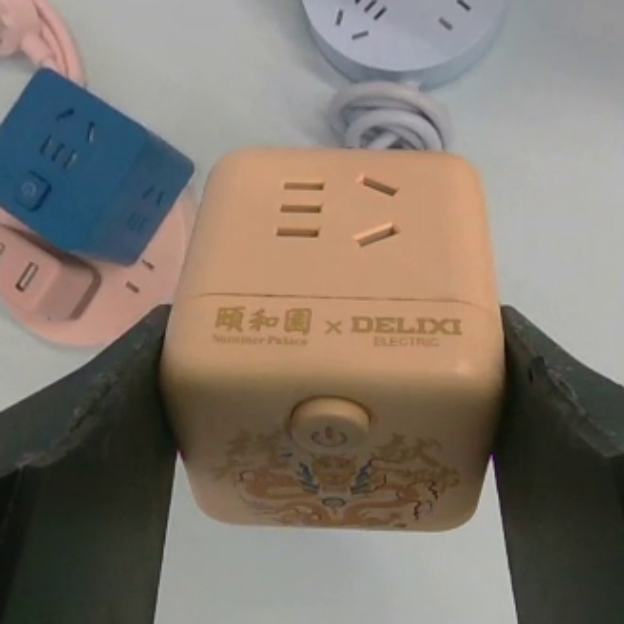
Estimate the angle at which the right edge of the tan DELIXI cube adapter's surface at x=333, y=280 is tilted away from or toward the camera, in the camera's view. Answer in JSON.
{"direction": "toward", "degrees": 1}
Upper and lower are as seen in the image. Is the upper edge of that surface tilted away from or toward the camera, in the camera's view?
Away.
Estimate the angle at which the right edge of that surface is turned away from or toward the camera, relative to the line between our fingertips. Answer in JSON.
{"direction": "none", "degrees": 0}
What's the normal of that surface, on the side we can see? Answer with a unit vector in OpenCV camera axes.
(-0.04, -0.59, -0.81)
